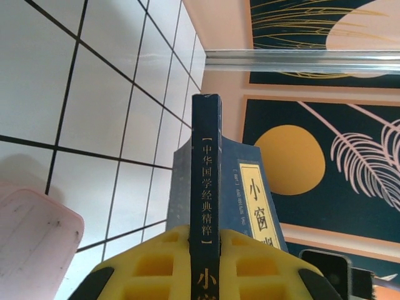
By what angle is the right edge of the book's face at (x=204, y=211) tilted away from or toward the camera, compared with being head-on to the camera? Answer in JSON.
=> {"direction": "away", "degrees": 1}
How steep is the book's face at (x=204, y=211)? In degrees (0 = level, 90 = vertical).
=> 76 degrees.
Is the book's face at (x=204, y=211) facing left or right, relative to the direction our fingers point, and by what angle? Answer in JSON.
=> {"direction": "none", "degrees": 0}
